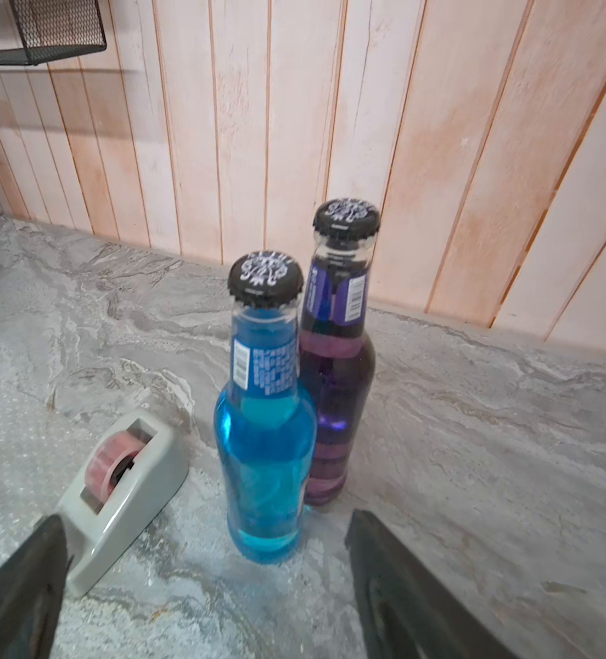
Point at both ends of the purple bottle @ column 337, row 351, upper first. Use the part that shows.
column 341, row 198 and column 333, row 509

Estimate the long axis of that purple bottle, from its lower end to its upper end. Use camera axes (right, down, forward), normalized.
x=-0.03, y=-0.80, z=-0.60

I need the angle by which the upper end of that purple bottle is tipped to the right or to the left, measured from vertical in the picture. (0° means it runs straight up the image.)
to the right by 2°

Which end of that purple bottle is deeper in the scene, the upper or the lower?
the lower end

